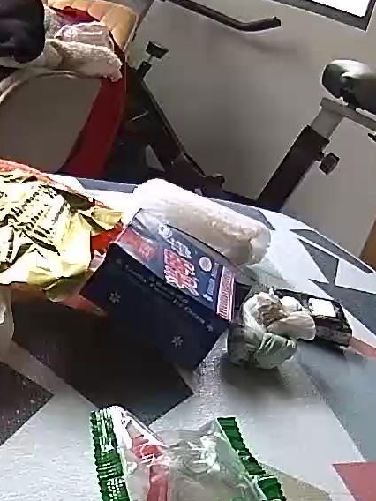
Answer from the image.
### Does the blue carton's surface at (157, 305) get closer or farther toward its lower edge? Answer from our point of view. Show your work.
Normal (right, down, forward): x=-0.12, y=0.31, z=-0.94
Result: Farther.

